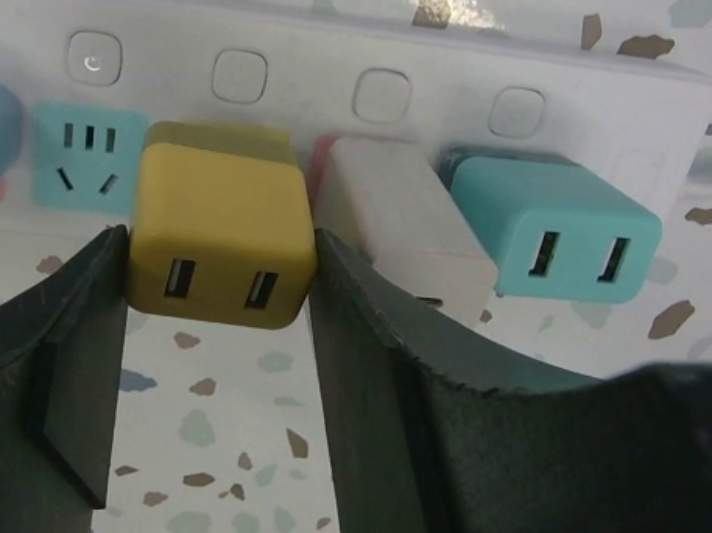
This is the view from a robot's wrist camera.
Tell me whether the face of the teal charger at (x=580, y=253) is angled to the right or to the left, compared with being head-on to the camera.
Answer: Right
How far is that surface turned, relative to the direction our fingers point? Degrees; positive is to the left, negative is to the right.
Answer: -2
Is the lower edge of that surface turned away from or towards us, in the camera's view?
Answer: Away
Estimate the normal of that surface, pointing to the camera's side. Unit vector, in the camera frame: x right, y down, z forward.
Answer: x=0.21, y=0.47, z=-0.86
